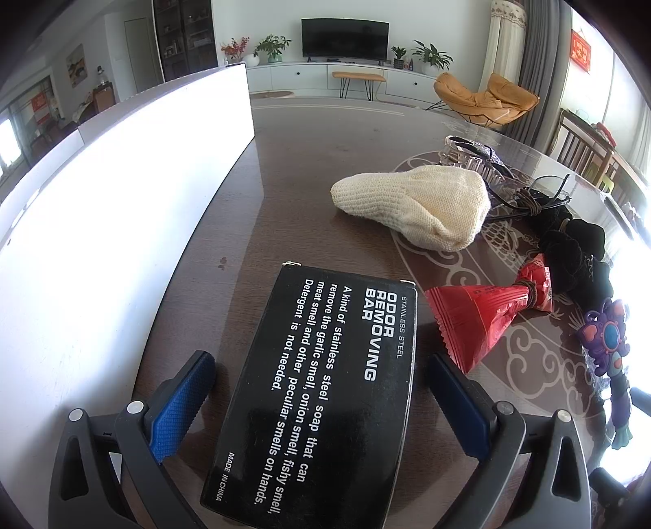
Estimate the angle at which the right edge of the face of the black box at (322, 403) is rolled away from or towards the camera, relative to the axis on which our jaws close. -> Towards by 1°
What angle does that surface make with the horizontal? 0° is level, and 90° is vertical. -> 0°
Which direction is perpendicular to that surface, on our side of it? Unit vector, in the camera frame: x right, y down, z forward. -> x=0.01, y=-0.63, z=-0.78
